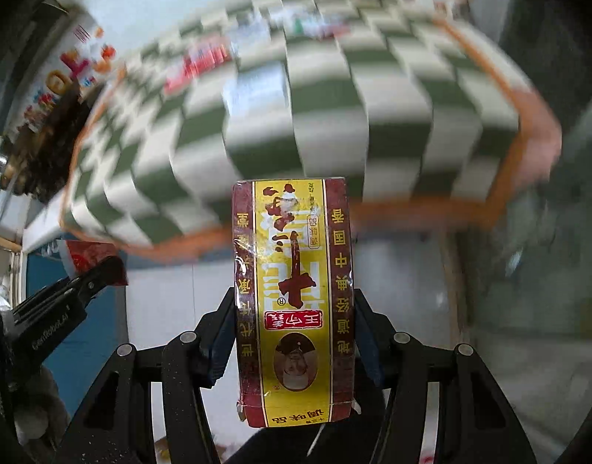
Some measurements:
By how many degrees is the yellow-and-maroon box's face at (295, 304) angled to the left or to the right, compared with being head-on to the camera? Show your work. Normal (right, down, forward): (0.04, -0.20, -0.98)
Result: 2 deg to the right
